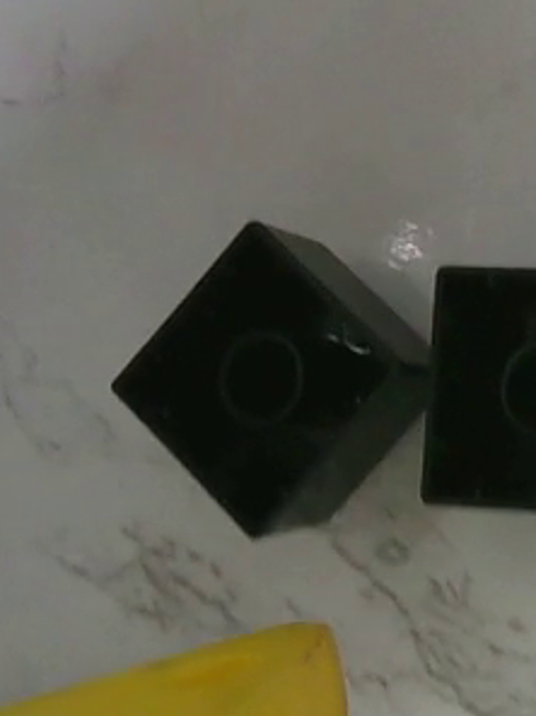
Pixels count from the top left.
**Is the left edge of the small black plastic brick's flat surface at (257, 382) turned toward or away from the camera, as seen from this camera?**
Away

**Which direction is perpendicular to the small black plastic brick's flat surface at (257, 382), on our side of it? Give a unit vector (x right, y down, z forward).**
[-0.50, -0.09, -0.86]

